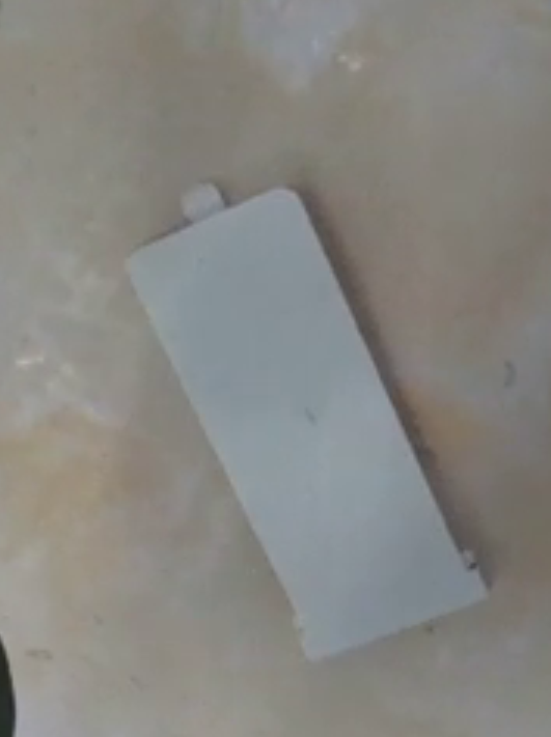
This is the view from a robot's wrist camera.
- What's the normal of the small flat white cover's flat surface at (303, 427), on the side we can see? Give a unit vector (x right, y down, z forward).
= [-0.14, 0.29, -0.95]
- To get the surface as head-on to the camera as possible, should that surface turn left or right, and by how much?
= Turn it right by 8°
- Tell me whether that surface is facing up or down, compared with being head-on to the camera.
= Down
